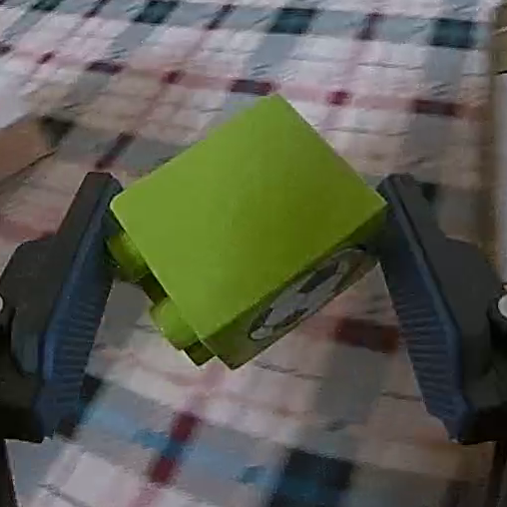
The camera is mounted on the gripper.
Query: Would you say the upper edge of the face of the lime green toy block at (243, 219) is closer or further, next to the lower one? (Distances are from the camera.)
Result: further
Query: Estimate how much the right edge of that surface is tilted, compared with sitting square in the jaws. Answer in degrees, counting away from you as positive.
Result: -6
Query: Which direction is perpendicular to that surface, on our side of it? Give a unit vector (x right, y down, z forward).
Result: x=-0.09, y=-0.30, z=-0.95
